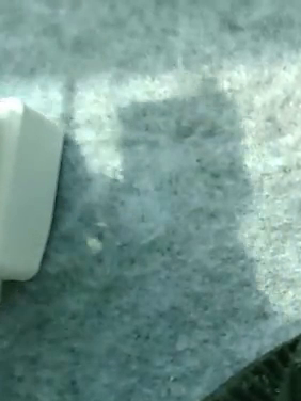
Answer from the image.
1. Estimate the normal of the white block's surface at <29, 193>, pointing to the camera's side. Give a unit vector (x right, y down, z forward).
x=0.78, y=-0.01, z=-0.63
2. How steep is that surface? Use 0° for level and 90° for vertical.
76°
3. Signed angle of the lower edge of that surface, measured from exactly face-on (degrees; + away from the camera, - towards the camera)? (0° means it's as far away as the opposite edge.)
-1
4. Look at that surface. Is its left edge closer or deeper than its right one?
closer
